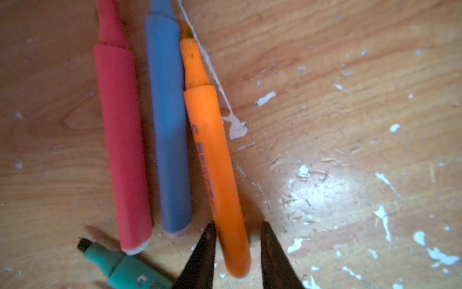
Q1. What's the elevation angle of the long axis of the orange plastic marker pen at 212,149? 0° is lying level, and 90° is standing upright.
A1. 4 deg

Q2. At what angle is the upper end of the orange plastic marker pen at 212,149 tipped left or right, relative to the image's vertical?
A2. 13 deg left

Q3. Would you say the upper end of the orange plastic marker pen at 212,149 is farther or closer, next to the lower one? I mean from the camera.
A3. Closer

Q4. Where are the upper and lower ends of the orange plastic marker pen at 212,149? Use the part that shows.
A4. 183,24 and 242,277

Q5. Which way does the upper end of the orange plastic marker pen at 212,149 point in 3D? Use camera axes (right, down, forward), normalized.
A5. x=-0.23, y=-0.96, z=-0.14

